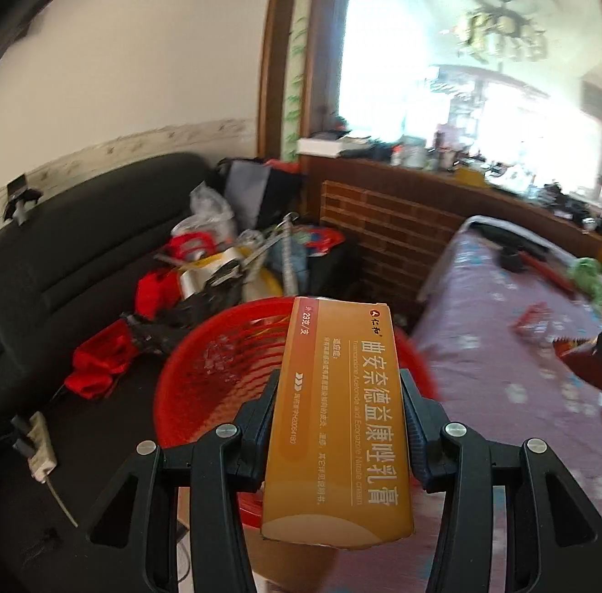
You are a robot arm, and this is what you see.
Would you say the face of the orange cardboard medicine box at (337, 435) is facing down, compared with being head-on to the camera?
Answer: no
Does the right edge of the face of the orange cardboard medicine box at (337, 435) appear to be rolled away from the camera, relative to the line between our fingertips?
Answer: yes
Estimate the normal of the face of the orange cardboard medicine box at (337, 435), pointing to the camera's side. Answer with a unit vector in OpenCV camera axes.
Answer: x=0.07, y=-0.78, z=-0.62
